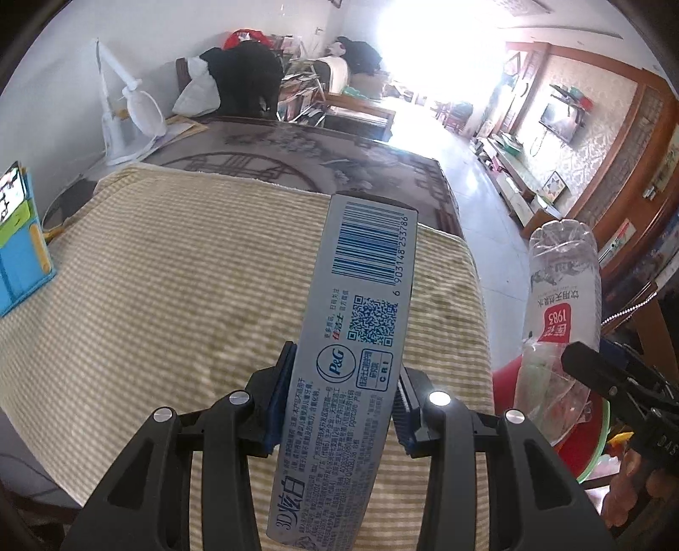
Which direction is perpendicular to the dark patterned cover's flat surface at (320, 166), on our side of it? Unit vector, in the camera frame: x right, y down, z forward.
[0.19, -0.62, -0.76]
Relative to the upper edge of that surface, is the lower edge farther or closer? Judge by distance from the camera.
closer
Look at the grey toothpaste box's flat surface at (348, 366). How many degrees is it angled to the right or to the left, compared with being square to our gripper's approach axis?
right by 2°
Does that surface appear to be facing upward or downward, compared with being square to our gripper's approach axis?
up
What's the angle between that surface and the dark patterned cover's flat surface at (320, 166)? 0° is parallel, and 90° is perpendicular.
24°
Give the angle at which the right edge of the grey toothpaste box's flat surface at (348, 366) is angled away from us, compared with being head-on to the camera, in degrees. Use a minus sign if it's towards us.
4
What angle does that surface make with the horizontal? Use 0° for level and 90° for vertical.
24°
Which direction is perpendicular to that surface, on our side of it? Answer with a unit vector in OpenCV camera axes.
[0.04, -0.28, -0.96]
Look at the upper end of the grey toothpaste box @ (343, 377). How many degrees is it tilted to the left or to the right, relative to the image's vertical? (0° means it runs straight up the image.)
right by 12°
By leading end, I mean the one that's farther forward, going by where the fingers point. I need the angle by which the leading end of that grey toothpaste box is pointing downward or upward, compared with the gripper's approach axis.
up by 60°
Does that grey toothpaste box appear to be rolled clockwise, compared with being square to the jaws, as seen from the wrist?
yes
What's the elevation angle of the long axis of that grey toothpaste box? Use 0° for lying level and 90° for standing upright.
23°
